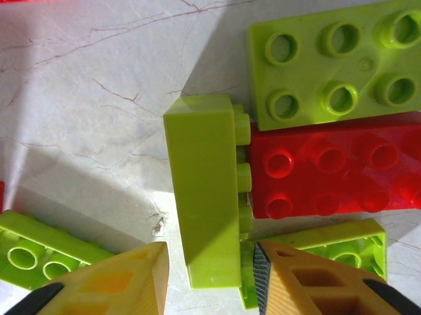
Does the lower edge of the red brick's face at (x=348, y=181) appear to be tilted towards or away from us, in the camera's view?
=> away
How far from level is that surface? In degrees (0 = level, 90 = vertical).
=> 5 deg
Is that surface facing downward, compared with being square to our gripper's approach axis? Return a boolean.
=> false
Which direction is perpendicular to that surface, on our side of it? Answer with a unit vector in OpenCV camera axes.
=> [-0.02, 0.30, -0.95]
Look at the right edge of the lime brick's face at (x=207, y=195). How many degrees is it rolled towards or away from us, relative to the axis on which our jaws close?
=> 2 deg towards
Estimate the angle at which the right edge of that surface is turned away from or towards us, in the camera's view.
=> 2 deg towards
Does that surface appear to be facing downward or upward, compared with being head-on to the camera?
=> down
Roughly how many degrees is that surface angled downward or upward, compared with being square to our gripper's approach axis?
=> 4 deg up
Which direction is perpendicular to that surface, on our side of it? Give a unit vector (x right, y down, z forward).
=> [-0.03, 0.38, -0.93]
